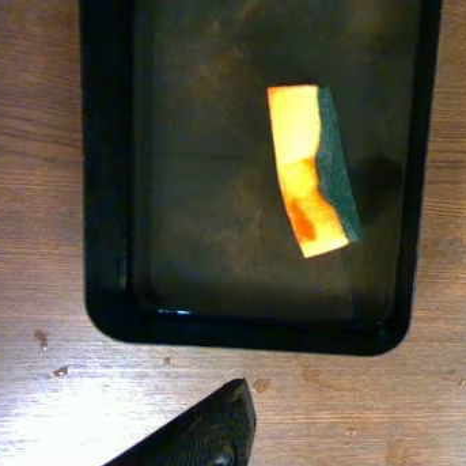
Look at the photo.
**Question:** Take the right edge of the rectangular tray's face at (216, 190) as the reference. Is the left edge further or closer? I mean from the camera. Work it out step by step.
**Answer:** Normal (right, down, forward): [-0.28, 0.13, -0.95]
Result: further

